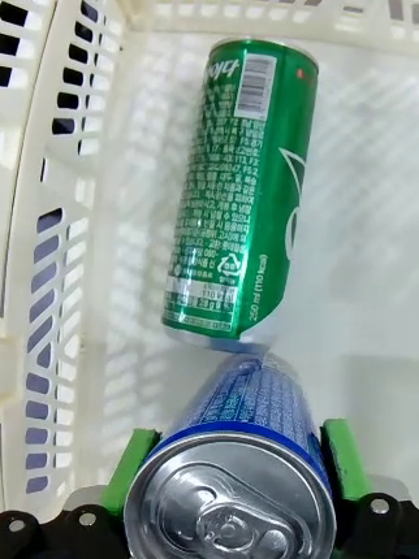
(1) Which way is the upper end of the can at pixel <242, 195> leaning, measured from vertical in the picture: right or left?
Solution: Right.
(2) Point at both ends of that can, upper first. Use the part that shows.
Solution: <268, 41> and <217, 349>
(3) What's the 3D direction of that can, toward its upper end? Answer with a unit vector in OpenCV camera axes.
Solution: [0.16, -0.99, 0.01]
